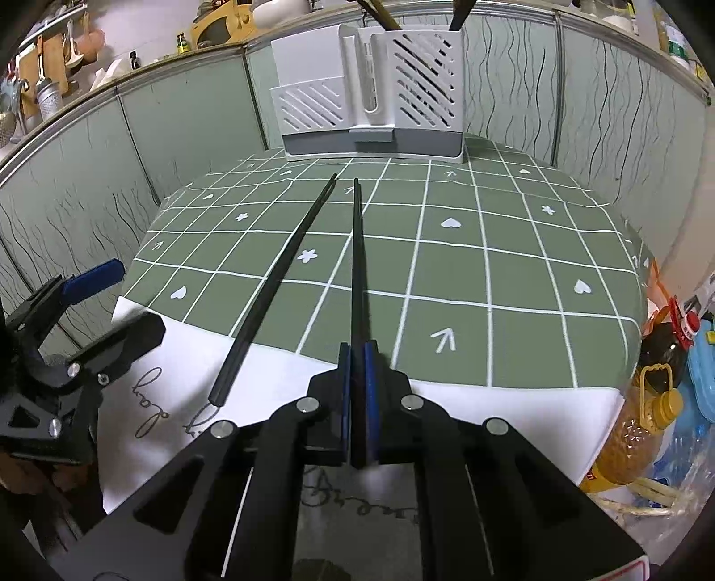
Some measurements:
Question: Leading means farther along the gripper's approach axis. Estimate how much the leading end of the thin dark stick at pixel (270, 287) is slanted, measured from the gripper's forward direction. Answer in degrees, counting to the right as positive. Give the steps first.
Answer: Ends: upper (336, 174); lower (214, 405)
Axis, lower to upper (right, down, forward): [0.20, -0.74, 0.64]
Fingers: [-0.01, -0.27, 0.96]
Result: 14

